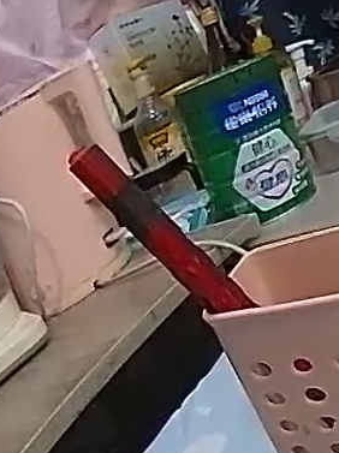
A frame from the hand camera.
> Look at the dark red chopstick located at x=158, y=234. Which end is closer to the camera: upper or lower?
upper
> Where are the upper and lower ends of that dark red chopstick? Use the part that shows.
x=77, y=149 and x=244, y=319
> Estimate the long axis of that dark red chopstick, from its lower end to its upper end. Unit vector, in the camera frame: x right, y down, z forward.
(-0.70, -0.67, -0.25)
